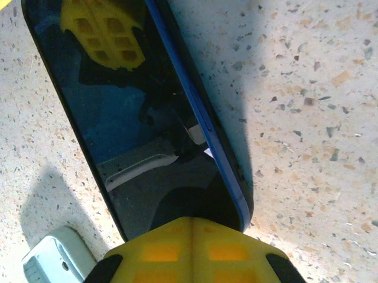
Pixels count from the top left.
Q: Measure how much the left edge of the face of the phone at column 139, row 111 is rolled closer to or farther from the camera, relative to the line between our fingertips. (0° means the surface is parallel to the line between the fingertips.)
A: farther by 25°
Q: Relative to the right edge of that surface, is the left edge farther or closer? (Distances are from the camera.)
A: farther
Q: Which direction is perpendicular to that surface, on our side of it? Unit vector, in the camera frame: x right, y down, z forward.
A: [-0.43, 0.19, -0.88]
